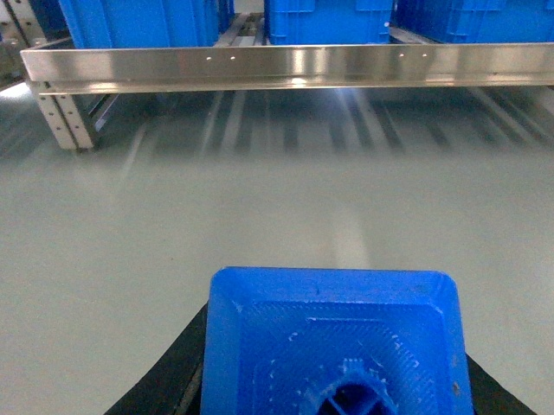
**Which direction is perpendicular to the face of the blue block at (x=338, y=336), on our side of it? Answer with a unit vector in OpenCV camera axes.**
x=0.00, y=-0.26, z=-0.96

